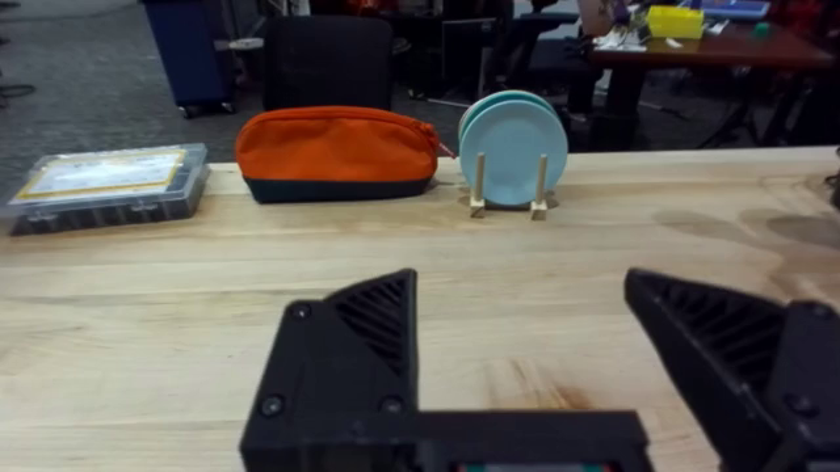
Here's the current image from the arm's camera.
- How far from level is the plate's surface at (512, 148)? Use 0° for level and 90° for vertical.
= 80 degrees
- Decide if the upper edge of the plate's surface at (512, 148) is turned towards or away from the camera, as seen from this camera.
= towards
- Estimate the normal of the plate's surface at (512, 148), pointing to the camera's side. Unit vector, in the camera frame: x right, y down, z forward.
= x=-0.07, y=0.42, z=-0.90
